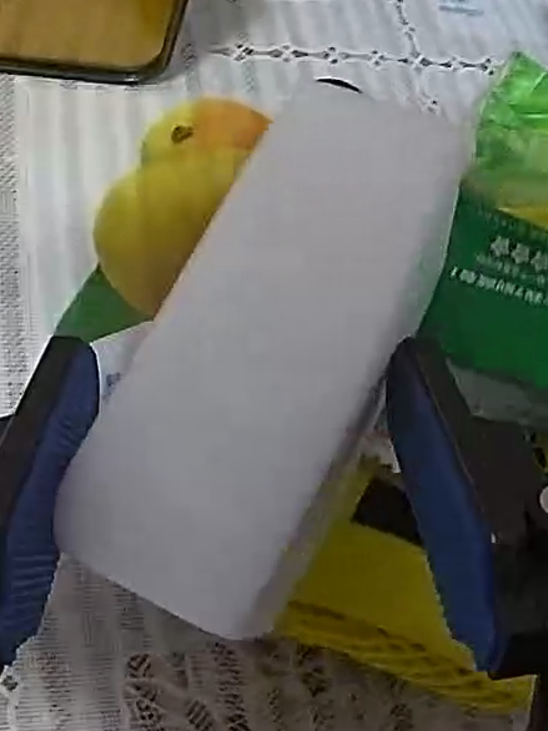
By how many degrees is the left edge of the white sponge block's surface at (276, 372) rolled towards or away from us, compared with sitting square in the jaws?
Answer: 2° towards
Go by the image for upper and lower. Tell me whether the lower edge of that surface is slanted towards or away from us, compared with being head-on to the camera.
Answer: Towards
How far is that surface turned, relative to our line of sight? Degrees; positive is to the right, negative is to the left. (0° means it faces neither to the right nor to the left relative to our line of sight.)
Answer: 5
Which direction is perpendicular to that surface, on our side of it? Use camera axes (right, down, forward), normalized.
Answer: [0.08, -0.30, -0.95]
